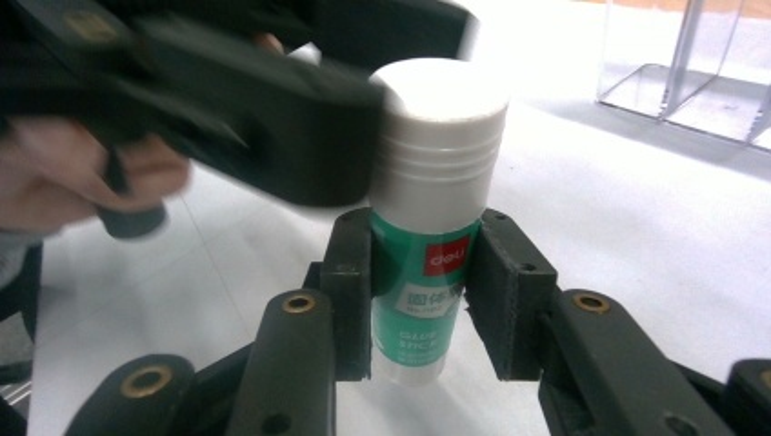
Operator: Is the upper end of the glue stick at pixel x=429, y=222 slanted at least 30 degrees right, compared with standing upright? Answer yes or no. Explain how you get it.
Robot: Ends: upper x=456, y=60; lower x=402, y=384
Axis, lower to upper (right, down, forward): x=0.06, y=-0.79, z=-0.61
Up: x=-0.25, y=-0.69, z=-0.68
Result: No.
